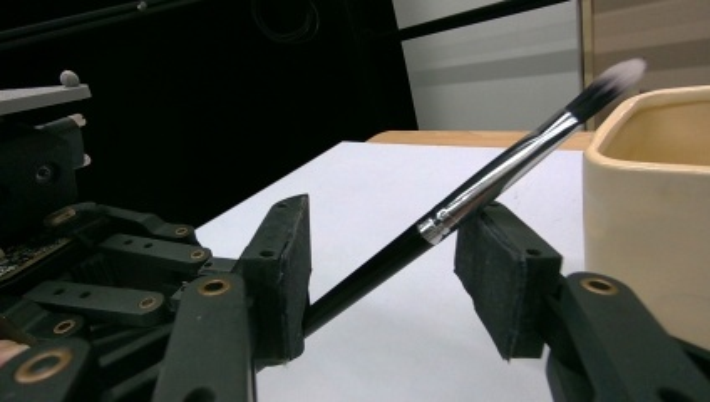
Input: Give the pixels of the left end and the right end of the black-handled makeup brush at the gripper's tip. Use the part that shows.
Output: (299,329) and (645,62)
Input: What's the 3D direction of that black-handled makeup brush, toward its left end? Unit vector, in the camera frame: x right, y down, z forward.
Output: x=-0.62, y=0.60, z=0.51
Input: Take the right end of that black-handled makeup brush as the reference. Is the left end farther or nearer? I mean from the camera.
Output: Farther.
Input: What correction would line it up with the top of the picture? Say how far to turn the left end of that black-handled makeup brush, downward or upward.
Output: Turn it up by 38°.
